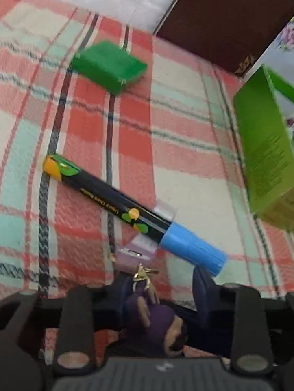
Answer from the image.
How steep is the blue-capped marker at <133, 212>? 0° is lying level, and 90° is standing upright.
14°

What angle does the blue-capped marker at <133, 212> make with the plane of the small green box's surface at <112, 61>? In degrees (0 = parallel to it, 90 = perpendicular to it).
13°

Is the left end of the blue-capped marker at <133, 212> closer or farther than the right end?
farther

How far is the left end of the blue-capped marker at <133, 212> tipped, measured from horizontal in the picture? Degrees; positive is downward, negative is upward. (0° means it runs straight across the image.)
-32

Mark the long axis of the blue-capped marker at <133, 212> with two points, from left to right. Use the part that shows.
<45, 157> and <223, 266>

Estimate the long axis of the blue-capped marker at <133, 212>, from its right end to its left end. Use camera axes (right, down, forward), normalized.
x=-0.85, y=-0.51, z=0.16

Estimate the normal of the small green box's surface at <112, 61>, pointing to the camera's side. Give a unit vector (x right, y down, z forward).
x=0.44, y=-0.53, z=-0.72

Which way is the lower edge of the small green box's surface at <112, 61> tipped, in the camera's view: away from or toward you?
toward me

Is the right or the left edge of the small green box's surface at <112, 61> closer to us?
the left edge

